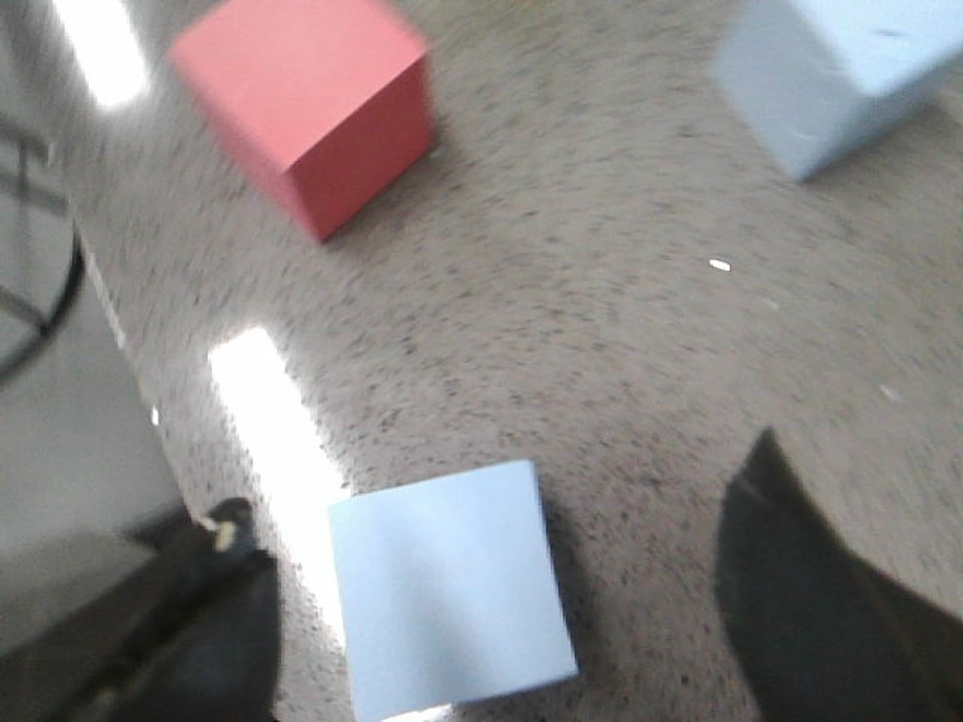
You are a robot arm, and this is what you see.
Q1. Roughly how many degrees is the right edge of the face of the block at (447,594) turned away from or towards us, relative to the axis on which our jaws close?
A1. 4° away

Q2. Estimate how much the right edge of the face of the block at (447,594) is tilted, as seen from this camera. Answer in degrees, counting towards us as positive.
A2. 0

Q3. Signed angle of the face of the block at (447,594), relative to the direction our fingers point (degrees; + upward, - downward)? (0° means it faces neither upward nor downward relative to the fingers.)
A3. 36

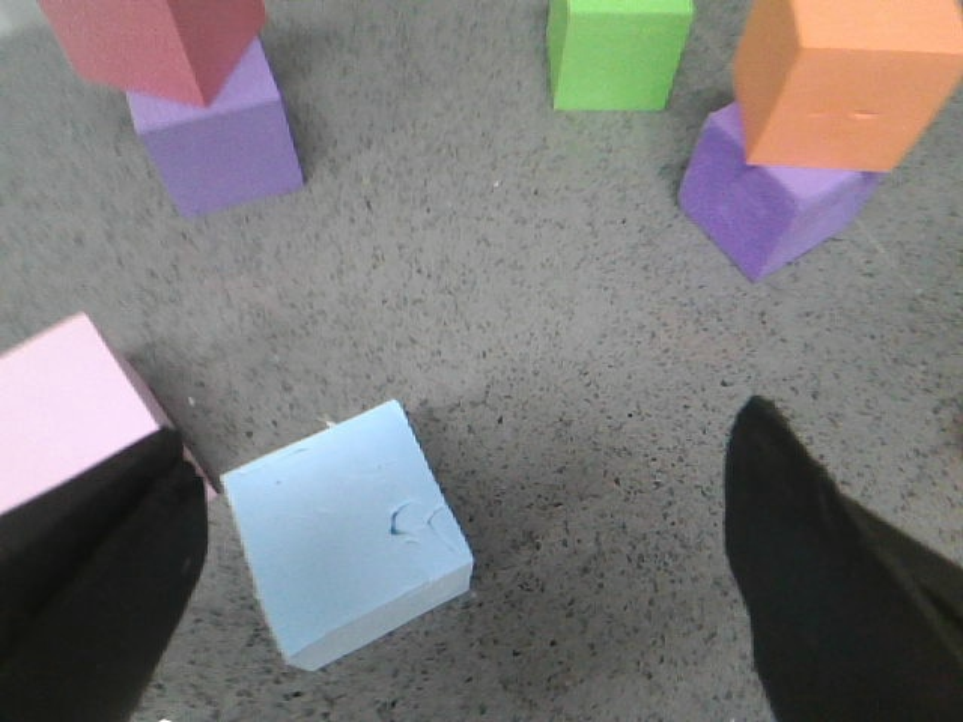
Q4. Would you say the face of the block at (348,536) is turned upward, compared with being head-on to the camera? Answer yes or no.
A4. yes

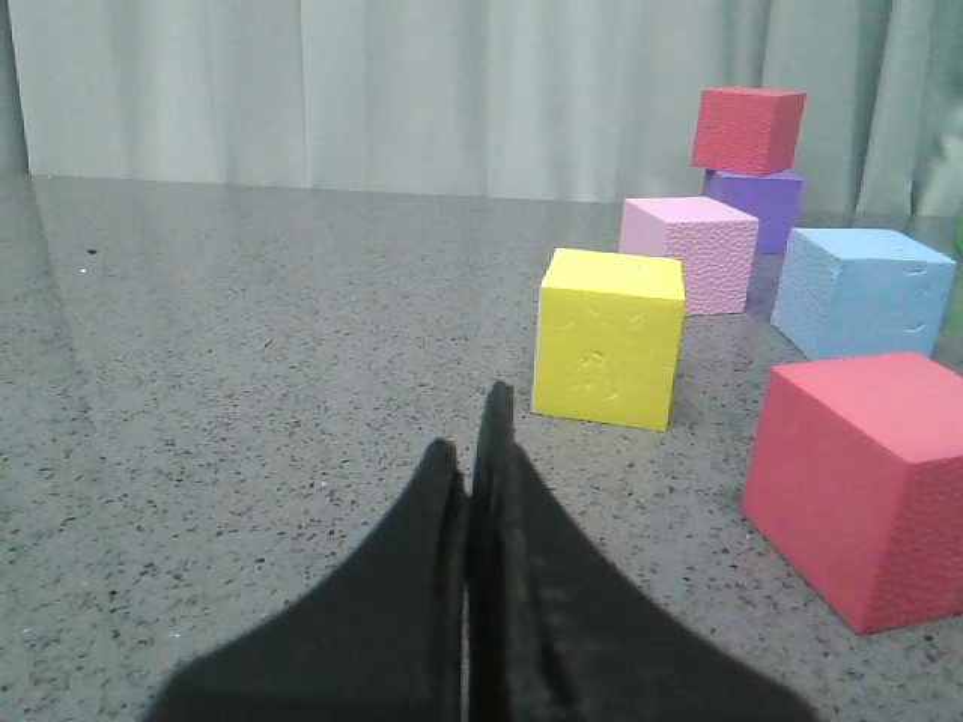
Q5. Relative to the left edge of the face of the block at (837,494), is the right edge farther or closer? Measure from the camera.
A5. closer

